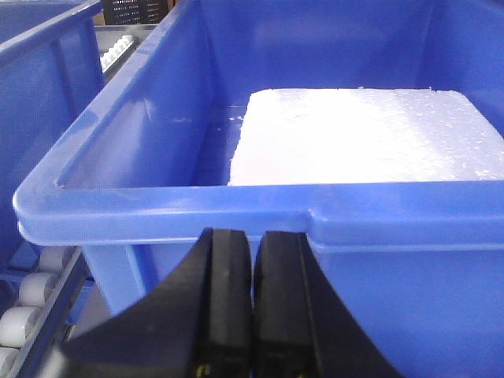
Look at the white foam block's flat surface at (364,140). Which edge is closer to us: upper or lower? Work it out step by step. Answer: Normal (right, down, forward): (-0.01, -0.81, -0.58)
Result: Lower.
